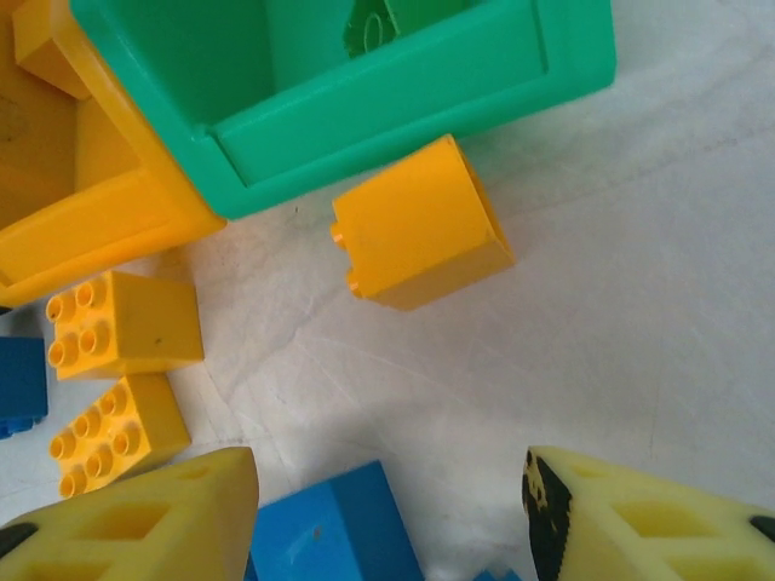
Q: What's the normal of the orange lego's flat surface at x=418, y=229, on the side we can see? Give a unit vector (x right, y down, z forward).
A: (-0.39, -0.12, -0.92)
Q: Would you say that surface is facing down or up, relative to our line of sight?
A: up
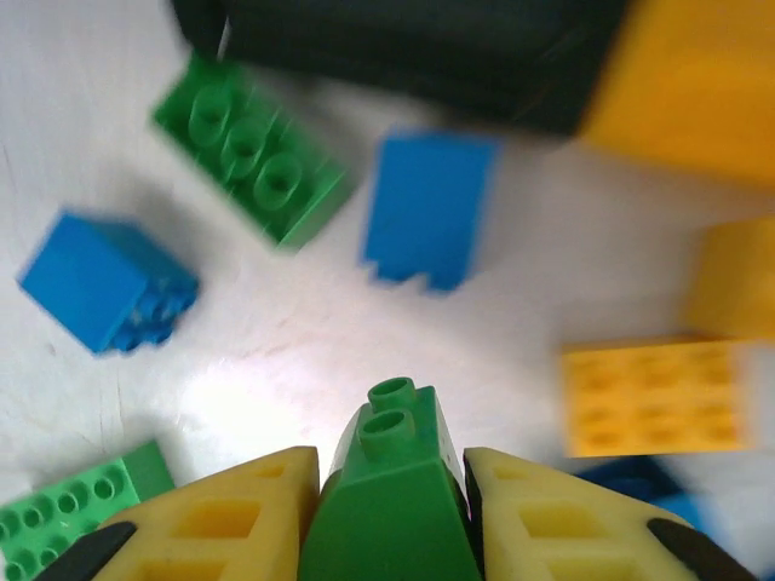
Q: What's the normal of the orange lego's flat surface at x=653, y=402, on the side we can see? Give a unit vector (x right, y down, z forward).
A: (-0.15, 0.03, -0.99)
